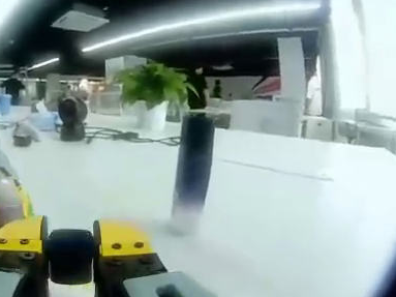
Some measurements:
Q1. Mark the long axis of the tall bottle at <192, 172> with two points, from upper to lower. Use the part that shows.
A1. <199, 111> and <179, 232>

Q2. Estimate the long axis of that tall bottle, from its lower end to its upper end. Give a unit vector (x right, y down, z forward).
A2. (0.11, -0.98, -0.19)

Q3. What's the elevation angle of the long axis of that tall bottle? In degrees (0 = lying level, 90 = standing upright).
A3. 88°.

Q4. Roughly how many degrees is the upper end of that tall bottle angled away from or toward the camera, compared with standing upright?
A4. Away by 1°.

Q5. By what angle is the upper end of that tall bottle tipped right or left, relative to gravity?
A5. Right by 1°.

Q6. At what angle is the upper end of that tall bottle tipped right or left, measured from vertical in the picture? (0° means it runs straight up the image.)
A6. Right by 9°.

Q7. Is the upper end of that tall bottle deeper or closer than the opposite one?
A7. Closer.

